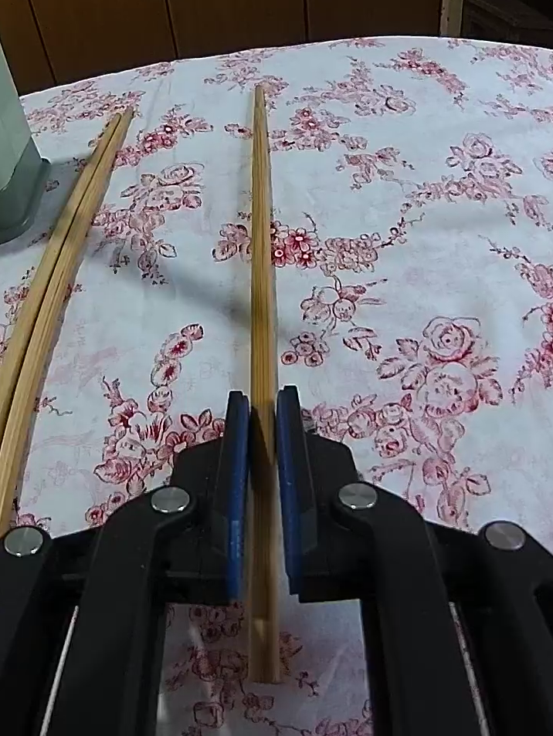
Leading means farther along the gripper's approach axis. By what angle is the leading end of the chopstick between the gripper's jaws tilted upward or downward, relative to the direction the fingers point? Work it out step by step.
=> Ends: upper column 260, row 85; lower column 265, row 683
Axis, lower to upper (right, down, forward): [-0.02, -0.86, 0.51]
Fingers: [-0.03, -0.41, 0.91]
Result: Up by 35°.
